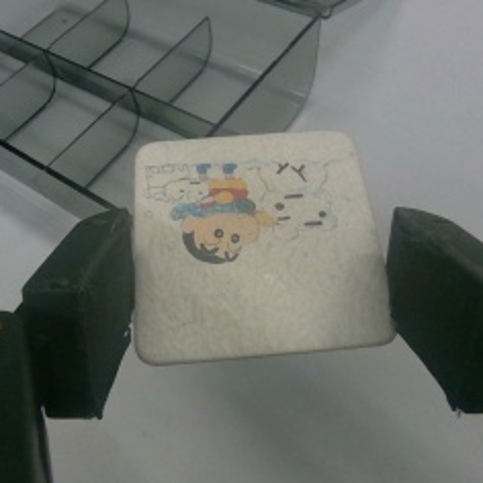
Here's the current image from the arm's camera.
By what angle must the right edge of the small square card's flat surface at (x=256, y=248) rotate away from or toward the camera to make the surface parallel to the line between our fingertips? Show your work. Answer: Normal (right, down, forward): (-0.01, -0.29, -0.96)
Line between the fingertips: (1.00, 0.01, 0.04)
Result: Turn it away from the camera by 2°.
